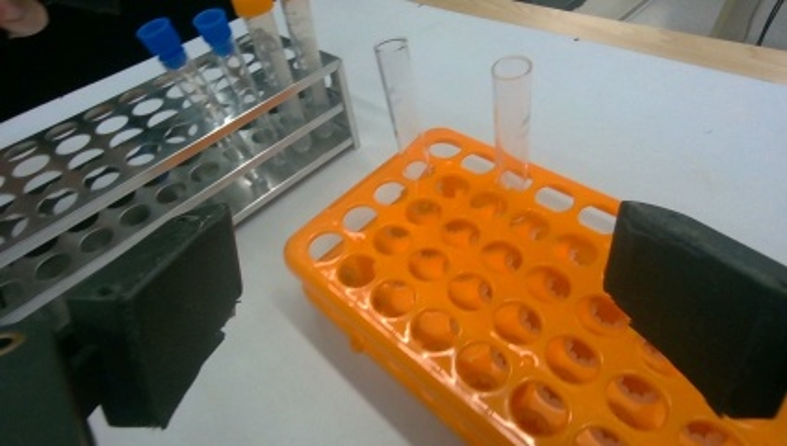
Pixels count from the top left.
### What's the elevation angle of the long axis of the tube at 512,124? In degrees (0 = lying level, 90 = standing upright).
80 degrees

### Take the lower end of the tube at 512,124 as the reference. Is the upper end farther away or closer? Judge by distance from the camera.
closer

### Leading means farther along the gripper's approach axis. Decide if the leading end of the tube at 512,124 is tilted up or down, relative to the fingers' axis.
down

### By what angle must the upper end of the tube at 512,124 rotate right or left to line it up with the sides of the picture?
0 degrees

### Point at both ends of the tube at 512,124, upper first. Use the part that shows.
512,56 and 512,189

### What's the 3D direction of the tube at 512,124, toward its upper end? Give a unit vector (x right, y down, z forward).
(-0.23, -0.55, -0.80)

